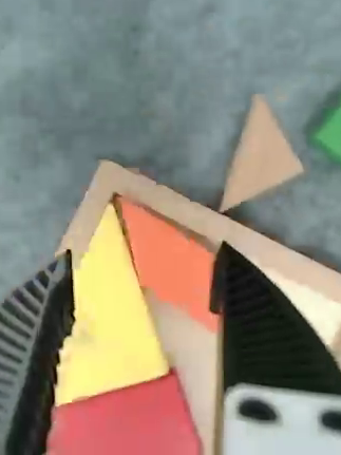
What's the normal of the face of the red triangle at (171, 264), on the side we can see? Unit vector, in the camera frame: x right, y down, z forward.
[0.00, 0.10, -0.99]
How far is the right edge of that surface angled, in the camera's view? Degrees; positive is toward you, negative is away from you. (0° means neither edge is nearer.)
0
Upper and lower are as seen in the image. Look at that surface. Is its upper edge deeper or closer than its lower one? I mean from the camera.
Closer.
